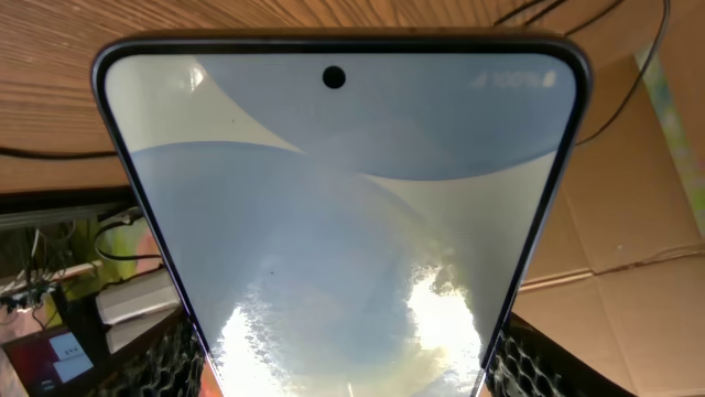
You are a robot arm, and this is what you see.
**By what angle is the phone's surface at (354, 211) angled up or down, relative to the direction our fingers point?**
Down by 6°

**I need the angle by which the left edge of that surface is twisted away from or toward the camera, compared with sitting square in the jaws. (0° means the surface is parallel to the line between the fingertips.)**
Away from the camera by 1°

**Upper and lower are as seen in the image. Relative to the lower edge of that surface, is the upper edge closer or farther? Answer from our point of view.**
Closer

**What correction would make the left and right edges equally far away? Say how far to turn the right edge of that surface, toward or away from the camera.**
Turn it away from the camera by 2°

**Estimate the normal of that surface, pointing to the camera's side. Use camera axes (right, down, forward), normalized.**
x=-0.03, y=0.54, z=-0.84

